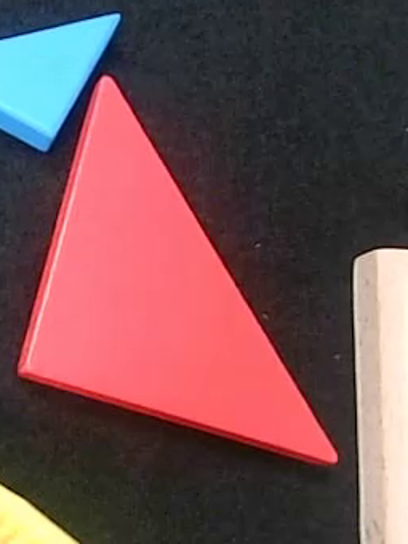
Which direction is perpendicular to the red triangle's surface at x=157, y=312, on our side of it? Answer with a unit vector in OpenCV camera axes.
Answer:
[0.33, -0.30, -0.90]
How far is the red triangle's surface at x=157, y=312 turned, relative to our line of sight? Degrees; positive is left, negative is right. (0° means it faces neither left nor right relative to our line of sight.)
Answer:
-17
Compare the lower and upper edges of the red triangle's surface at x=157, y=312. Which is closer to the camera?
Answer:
The lower edge.
